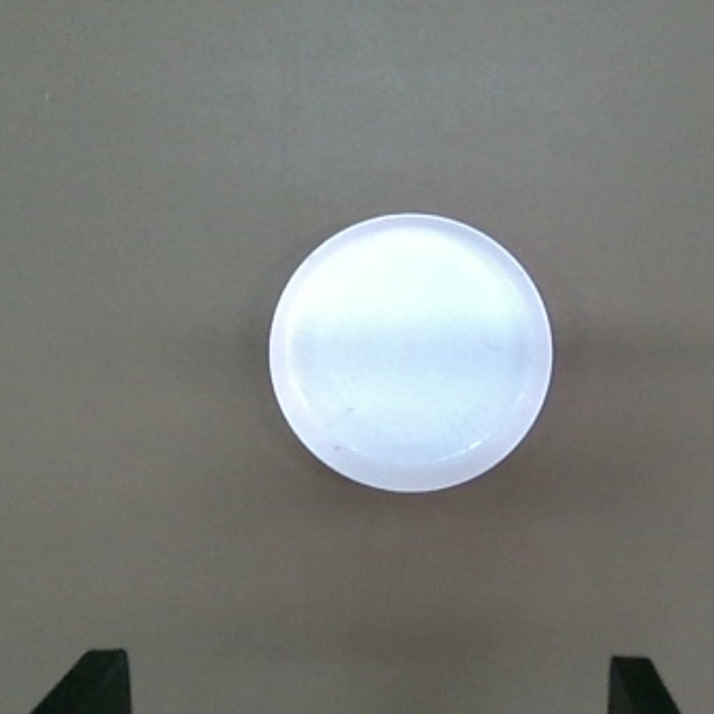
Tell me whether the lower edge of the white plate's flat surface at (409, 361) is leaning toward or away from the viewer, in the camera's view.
Away from the viewer.

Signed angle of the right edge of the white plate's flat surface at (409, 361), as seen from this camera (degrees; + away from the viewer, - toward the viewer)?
-1

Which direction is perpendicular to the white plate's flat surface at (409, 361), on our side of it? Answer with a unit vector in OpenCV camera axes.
(-0.08, 0.19, -0.98)

